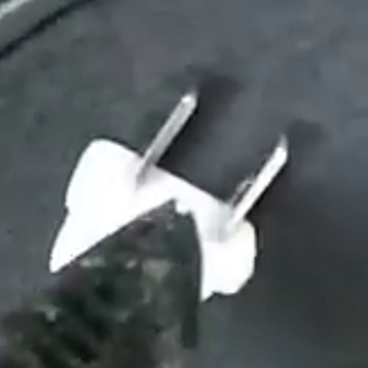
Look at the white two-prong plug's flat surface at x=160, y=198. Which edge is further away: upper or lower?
Lower

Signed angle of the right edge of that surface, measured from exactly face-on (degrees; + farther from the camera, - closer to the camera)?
-6

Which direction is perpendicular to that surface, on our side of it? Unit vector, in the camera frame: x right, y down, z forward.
x=-0.07, y=0.44, z=-0.89

